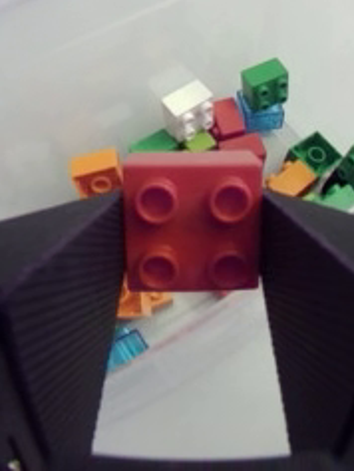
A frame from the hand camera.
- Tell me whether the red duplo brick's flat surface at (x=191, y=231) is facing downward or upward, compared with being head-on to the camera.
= Down.
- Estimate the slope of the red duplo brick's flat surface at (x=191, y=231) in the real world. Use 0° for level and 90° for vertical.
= 40°.
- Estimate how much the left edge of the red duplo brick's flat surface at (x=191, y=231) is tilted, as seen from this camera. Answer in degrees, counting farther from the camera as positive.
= 1
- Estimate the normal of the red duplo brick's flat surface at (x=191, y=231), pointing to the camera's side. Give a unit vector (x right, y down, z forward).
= x=-0.06, y=0.35, z=-0.94
